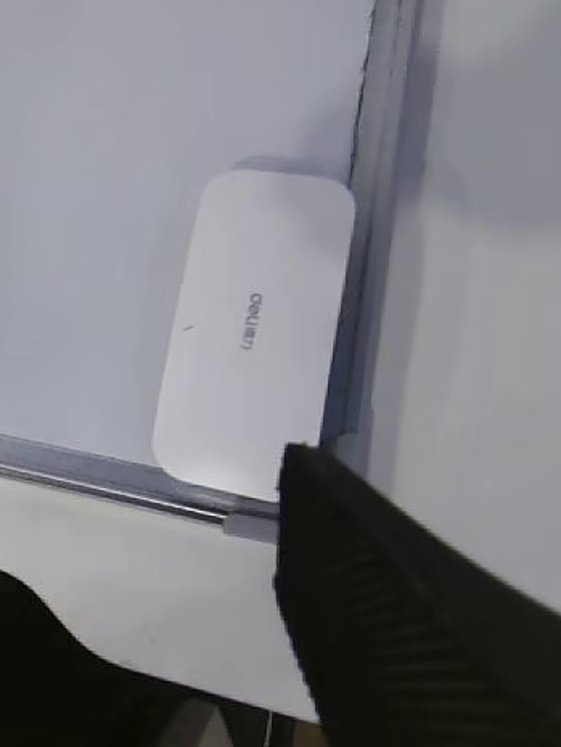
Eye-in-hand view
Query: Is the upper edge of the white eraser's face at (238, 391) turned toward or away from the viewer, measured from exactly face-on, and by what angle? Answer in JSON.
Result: {"direction": "away", "degrees": 8}
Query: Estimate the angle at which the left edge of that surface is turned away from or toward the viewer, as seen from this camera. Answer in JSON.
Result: {"direction": "away", "degrees": 4}
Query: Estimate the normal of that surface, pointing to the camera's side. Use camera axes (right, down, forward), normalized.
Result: (-0.03, -0.17, -0.99)
